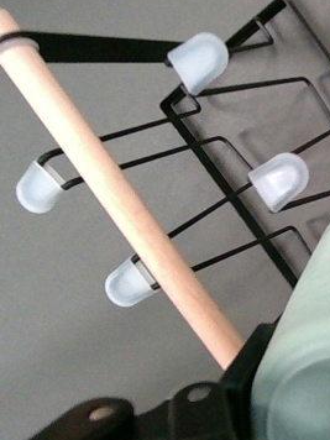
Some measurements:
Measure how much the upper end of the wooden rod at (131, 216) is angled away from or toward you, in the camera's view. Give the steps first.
Ends: upper (10, 46); lower (235, 360)
Axis, lower to upper (right, down, forward): (-0.54, -0.84, 0.08)
Result: 8 degrees away
